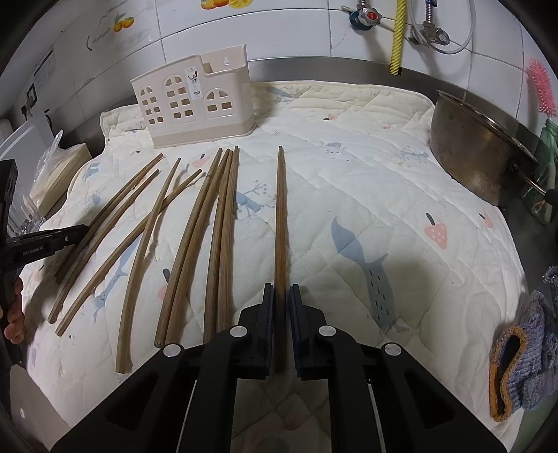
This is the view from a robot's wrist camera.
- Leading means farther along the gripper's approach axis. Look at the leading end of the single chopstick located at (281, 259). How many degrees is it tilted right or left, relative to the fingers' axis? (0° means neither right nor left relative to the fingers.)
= 1° right.
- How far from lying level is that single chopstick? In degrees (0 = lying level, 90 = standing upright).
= 0°.
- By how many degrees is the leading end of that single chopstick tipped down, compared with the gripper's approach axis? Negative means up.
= -35
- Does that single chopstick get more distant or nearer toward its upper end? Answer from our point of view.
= More distant.
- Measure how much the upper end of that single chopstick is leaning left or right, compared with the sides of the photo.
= 0°.
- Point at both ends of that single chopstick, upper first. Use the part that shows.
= (281, 146) and (280, 372)
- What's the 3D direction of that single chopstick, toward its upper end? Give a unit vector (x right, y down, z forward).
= [0.01, -0.73, 0.69]
